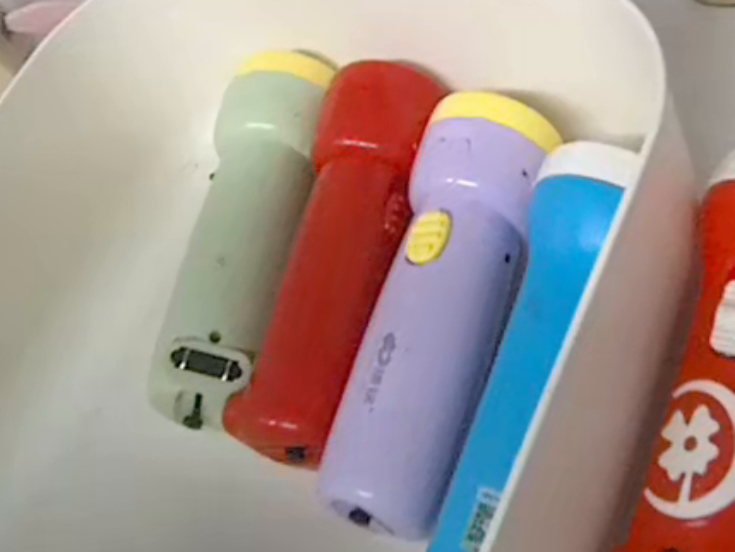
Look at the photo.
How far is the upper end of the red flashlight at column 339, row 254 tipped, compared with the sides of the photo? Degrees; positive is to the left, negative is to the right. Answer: -15
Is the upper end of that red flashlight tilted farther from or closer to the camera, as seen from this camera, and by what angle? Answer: 23 degrees farther from the camera.
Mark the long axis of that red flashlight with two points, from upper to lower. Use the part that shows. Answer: column 393, row 60 and column 282, row 461
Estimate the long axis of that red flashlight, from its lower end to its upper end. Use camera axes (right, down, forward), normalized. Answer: (0.24, -0.90, 0.36)
